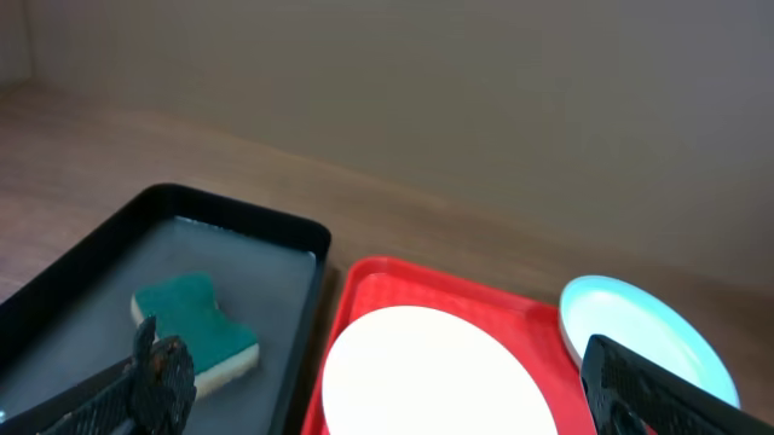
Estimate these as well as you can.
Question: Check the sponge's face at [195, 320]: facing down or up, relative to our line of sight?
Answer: up

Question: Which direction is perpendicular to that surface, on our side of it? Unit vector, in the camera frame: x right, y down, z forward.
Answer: (0.27, -0.81, -0.51)

